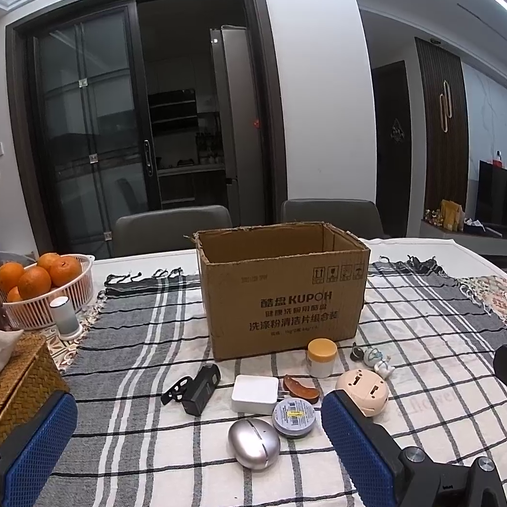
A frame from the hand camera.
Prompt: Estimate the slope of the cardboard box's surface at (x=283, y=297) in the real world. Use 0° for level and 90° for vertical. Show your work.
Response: Normal (right, down, forward): x=0.23, y=0.35, z=-0.91
Up: x=-0.02, y=-0.93, z=-0.36
Result: 90 degrees

